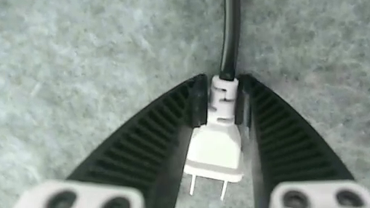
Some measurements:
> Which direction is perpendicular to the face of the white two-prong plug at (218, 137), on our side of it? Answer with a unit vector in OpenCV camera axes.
x=-0.19, y=0.48, z=-0.86
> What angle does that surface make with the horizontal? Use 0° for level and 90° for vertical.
3 deg
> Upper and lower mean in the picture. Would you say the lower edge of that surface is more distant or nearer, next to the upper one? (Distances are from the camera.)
more distant
